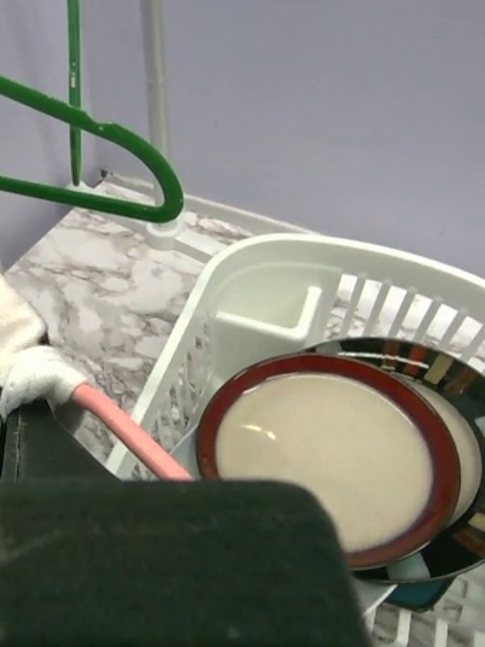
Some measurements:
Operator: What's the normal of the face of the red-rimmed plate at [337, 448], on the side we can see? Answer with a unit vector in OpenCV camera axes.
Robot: x=-0.08, y=-0.60, z=-0.79
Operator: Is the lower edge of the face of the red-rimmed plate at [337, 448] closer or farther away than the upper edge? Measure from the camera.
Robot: closer
